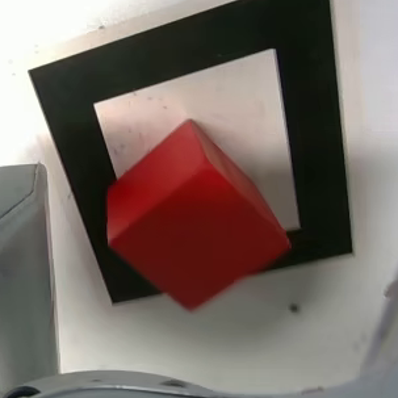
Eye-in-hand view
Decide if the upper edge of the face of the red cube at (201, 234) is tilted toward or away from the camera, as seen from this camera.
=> toward the camera
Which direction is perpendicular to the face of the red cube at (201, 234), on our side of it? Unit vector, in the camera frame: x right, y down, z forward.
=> x=0.18, y=0.48, z=-0.86
